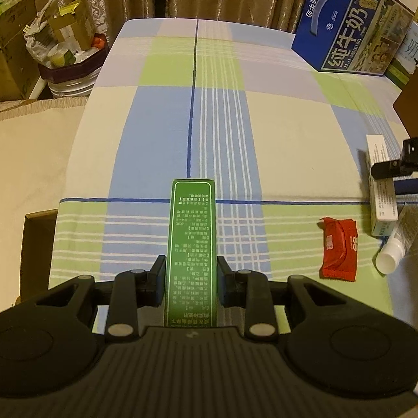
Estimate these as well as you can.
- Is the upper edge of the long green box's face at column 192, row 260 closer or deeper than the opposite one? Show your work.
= Normal (right, down, forward): [0.04, -0.49, -0.87]
Result: Deeper
